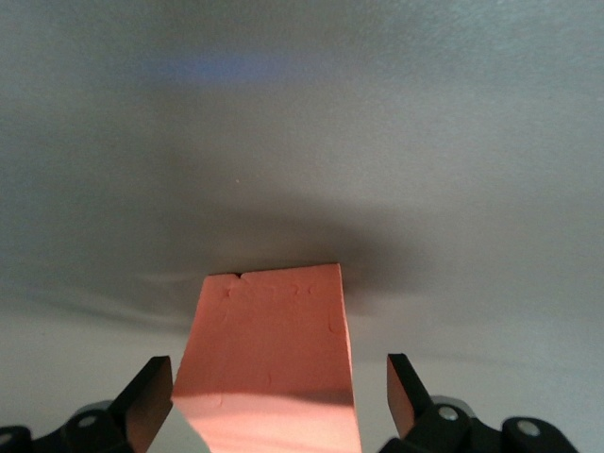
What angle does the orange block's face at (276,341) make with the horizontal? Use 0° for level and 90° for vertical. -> 89 deg
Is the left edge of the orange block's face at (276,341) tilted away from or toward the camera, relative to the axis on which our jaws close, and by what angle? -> away by 7 deg
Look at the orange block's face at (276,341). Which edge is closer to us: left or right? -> right
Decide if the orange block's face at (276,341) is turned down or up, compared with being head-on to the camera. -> up
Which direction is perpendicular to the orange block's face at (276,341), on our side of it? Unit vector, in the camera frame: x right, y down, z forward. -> x=-0.13, y=-0.79, z=-0.60
